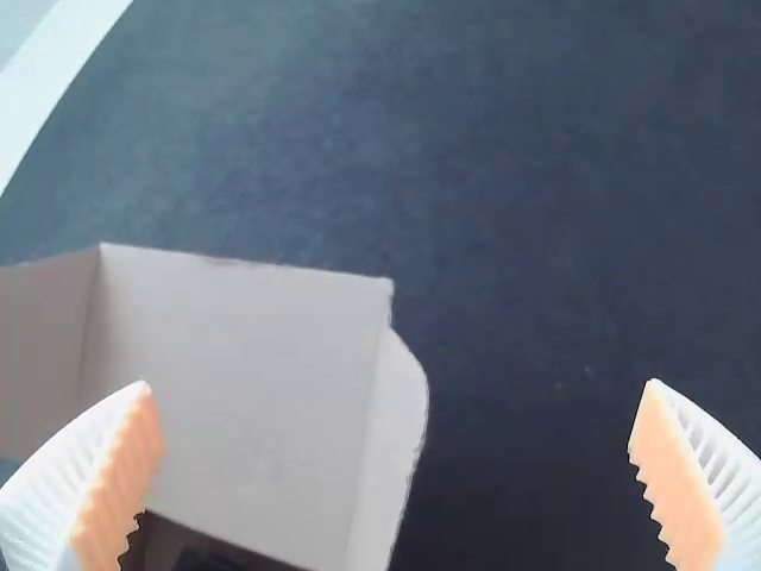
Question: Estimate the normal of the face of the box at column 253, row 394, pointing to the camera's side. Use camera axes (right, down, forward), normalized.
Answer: (-0.36, -0.17, -0.92)

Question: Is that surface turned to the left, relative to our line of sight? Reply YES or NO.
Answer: YES

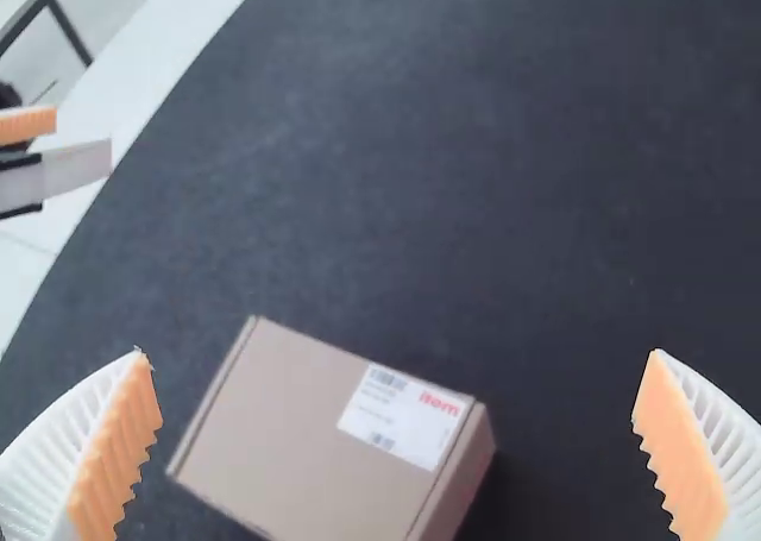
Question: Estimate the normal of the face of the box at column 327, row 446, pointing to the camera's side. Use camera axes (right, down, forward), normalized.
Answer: (-0.25, -0.51, -0.82)

